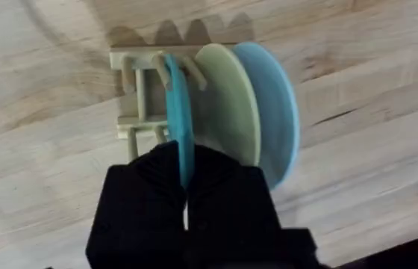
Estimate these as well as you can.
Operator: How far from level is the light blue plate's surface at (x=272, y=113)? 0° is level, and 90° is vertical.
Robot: 80°.
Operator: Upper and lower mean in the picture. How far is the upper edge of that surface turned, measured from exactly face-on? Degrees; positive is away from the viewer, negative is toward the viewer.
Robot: -6
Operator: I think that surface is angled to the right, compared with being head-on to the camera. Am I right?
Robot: No.
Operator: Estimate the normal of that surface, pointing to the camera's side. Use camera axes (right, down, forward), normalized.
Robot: [-0.88, 0.11, -0.46]
